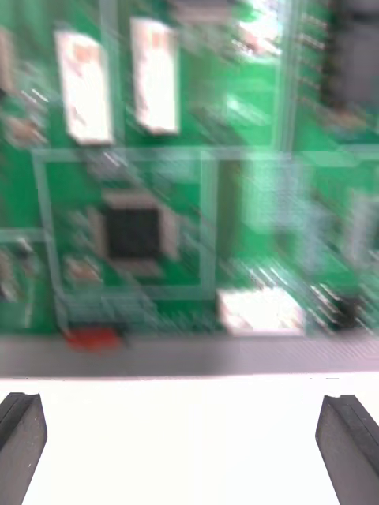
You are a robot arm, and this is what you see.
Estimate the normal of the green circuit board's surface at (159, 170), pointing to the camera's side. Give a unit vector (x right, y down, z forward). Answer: (0.02, 0.34, -0.94)
